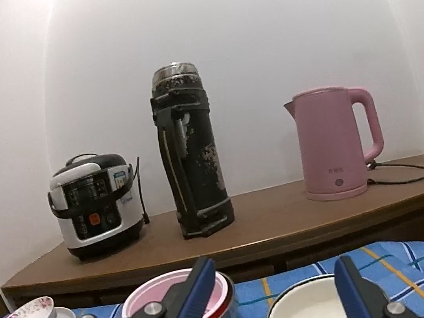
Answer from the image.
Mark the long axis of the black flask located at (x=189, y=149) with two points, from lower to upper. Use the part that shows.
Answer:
(x=211, y=234) and (x=172, y=63)
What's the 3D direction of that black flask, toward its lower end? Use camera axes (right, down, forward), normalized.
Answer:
(0.24, 0.97, 0.01)
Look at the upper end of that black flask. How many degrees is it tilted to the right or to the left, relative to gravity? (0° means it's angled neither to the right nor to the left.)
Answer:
0°.
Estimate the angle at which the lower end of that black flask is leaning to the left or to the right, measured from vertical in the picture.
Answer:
13° to the right.
